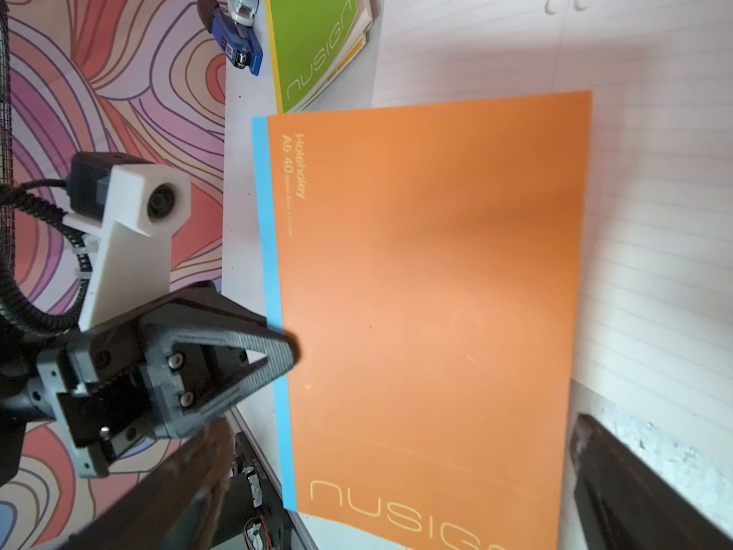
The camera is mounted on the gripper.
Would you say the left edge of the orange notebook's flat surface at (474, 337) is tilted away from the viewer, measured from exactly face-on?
yep
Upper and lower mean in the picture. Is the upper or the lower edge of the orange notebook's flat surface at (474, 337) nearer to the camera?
the upper edge
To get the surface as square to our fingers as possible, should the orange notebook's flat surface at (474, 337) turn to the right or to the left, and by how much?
turn it to the right by 19°
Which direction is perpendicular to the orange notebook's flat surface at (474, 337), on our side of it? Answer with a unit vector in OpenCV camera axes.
x=-0.42, y=0.20, z=-0.89
